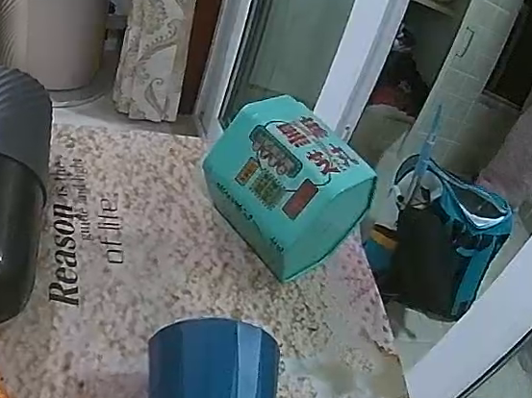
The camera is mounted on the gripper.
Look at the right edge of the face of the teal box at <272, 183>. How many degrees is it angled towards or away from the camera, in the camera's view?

23° towards

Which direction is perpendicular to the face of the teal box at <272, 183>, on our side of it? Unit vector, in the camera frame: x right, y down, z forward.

x=-0.40, y=-0.10, z=-0.91

